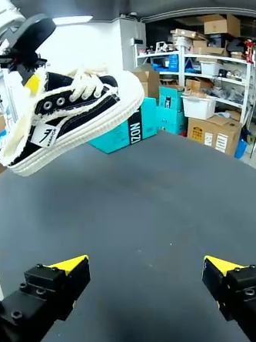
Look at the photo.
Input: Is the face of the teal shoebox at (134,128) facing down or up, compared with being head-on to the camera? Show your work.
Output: Normal (right, down, forward): [0.61, 0.39, -0.69]
Result: down
